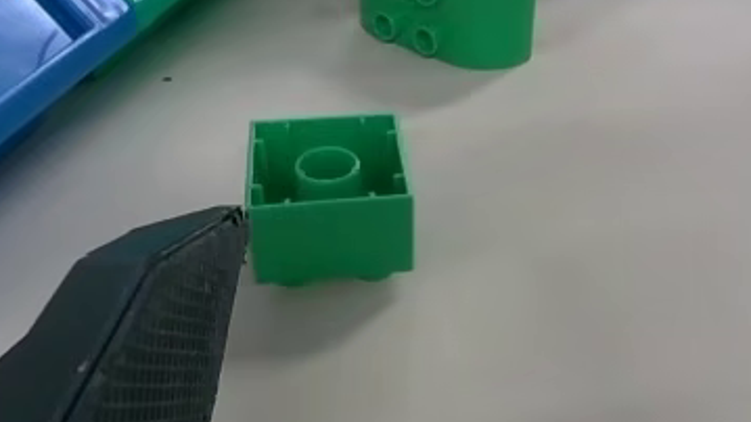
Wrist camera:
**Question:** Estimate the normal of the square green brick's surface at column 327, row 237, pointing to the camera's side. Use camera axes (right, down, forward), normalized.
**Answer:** (0.04, 0.60, -0.80)

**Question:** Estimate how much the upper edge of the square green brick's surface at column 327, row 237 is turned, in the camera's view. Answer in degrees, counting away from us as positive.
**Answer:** -38

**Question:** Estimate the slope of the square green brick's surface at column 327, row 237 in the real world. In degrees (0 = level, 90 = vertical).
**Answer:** 89 degrees.

